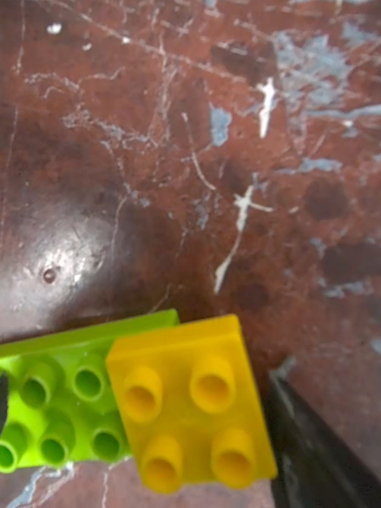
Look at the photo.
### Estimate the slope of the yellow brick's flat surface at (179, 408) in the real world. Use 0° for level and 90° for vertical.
6 degrees.

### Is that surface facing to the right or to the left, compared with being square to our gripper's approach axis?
To the left.

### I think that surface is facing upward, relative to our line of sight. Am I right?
Nope.

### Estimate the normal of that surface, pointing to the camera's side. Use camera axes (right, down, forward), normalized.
x=-0.01, y=0.22, z=-0.98

